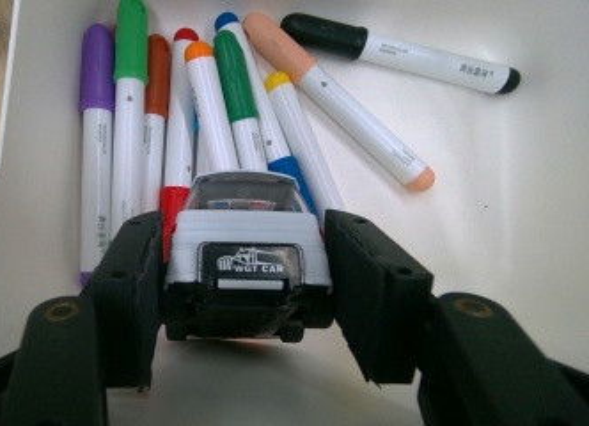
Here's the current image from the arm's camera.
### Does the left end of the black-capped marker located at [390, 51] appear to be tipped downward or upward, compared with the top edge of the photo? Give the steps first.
Ends: left [281, 22]; right [518, 85]
Result: up

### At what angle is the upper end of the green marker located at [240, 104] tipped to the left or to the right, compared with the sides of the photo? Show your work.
Ends: upper [223, 30]; lower [255, 172]
Result: 13 deg left

